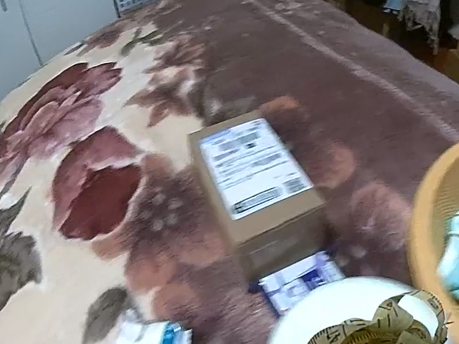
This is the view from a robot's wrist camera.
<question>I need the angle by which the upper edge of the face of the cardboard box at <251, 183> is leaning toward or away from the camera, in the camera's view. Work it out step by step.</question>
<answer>Normal (right, down, forward): (-0.19, -0.72, -0.67)
Result: 45 deg away</answer>
